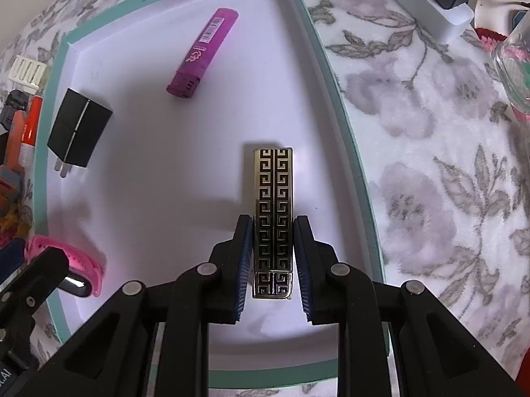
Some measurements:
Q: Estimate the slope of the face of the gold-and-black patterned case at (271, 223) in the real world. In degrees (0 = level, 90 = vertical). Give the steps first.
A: Normal (right, down, forward): (-0.03, -0.08, -1.00)
Up: (-0.10, -0.08, -0.99)
Result: 4 deg
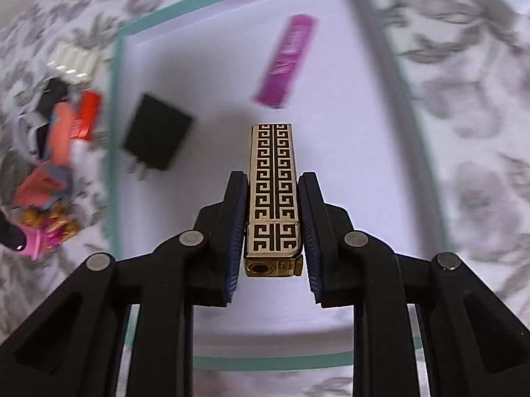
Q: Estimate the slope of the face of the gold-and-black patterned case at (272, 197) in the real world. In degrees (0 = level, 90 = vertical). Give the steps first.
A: Normal (right, down, forward): (-0.02, -0.66, -0.75)
Up: (-0.27, -0.07, -0.96)
Result: 40 deg
